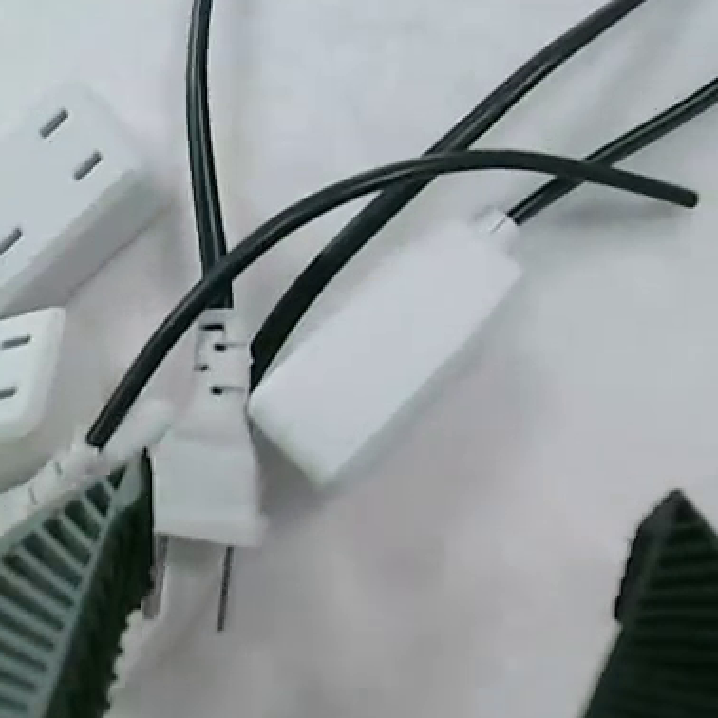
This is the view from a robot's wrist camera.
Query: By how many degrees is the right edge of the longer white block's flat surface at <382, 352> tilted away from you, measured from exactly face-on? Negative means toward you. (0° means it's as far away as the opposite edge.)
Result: -1
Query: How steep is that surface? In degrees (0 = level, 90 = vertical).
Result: 8 degrees.
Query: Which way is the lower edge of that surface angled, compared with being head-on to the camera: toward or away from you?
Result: Toward me.
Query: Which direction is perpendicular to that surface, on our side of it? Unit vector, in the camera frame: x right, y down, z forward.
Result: (-0.04, -0.23, -0.97)
